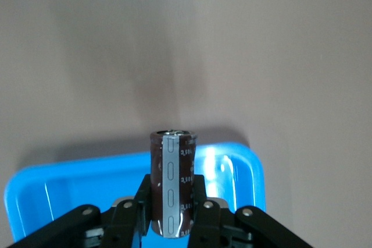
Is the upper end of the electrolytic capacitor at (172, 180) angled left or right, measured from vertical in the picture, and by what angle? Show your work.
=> Ends: upper (171, 130); lower (173, 238)
Result: left by 1°
